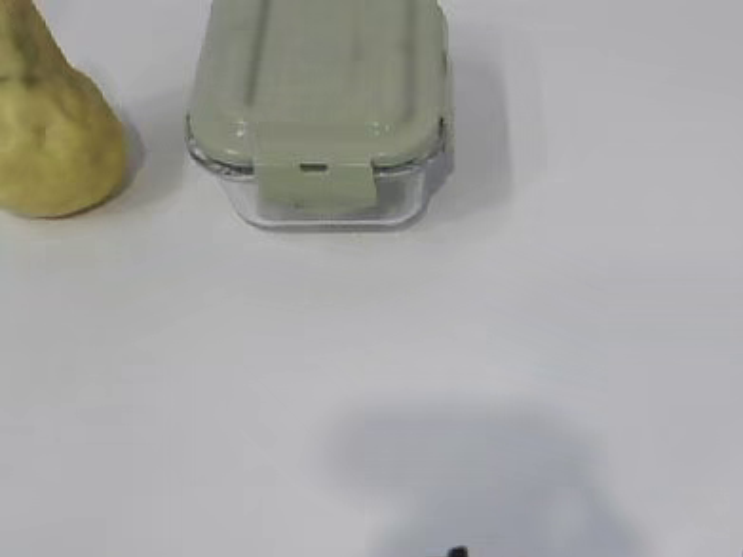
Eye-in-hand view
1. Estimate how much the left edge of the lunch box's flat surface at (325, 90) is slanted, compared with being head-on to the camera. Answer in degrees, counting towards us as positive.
-6
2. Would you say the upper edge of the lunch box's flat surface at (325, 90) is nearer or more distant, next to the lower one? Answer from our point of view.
More distant.
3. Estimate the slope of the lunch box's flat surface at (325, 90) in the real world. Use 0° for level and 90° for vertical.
3 degrees.
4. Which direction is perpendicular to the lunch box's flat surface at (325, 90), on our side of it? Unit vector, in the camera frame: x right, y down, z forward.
x=-0.05, y=-0.70, z=-0.71
